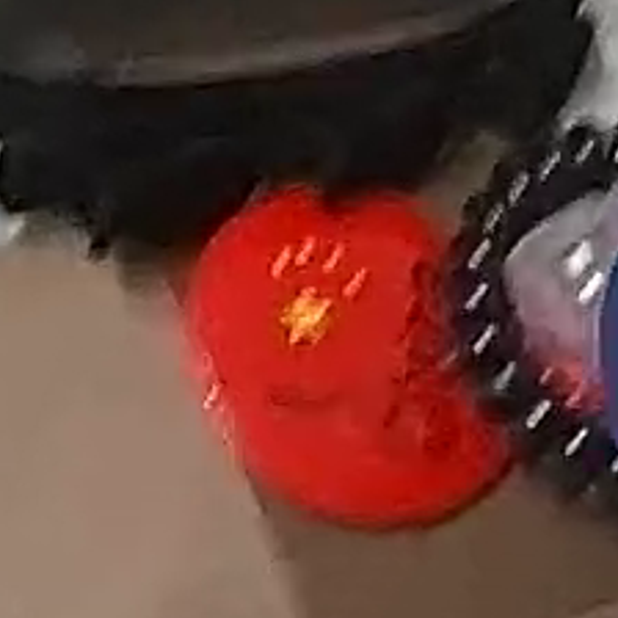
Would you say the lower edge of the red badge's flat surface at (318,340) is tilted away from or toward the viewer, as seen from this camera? toward
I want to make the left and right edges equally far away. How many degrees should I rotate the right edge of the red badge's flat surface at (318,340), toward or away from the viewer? turn it 24° toward the viewer
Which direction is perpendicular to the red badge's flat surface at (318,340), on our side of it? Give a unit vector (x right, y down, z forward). (0.37, -0.46, -0.81)
